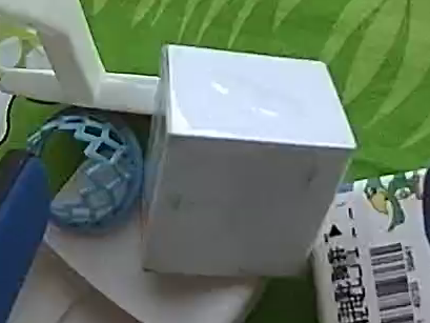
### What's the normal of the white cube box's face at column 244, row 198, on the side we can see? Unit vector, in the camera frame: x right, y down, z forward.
[0.10, 0.64, -0.76]

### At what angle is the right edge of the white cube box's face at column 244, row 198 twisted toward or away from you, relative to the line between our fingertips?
Away by 7°.

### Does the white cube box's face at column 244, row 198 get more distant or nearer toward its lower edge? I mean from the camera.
More distant.

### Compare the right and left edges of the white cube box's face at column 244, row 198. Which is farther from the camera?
Right.

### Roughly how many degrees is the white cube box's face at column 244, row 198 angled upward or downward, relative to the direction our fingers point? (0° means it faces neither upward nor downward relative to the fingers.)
Down by 10°.

